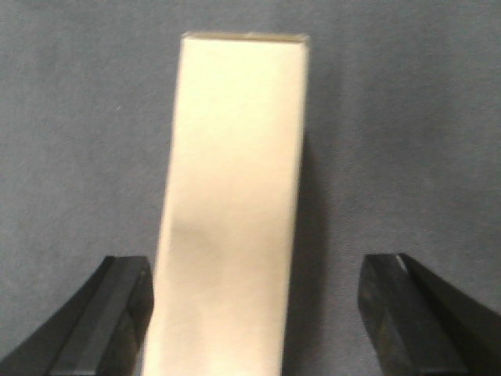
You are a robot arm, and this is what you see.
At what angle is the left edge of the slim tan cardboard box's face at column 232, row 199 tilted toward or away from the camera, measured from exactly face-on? 10 degrees away from the camera.
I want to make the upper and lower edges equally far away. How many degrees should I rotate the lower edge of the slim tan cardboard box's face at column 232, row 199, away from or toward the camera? Turn it 2 degrees away from the camera.
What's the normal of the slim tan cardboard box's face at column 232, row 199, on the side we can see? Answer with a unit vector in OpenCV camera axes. x=-0.13, y=-0.06, z=-0.99
